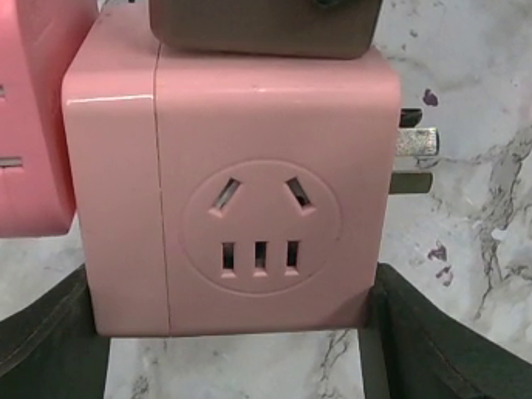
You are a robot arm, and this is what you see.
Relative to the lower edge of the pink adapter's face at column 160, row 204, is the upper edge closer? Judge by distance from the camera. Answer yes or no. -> Yes
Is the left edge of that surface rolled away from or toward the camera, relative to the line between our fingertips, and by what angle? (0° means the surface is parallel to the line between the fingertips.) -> 6 degrees toward
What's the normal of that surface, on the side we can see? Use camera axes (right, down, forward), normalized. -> x=0.09, y=0.48, z=-0.87
